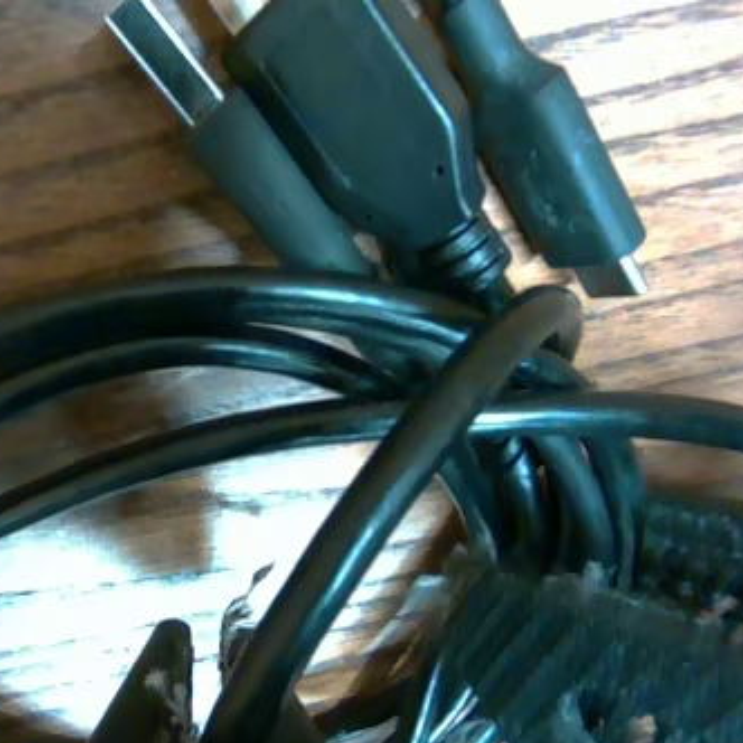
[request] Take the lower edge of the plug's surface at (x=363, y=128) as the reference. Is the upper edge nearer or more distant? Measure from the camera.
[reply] nearer
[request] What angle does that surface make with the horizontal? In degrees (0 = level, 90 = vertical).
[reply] 23 degrees
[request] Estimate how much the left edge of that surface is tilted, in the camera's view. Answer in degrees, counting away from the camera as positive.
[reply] 2
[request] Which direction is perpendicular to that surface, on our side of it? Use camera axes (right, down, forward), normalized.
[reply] [-0.03, 0.45, -0.89]
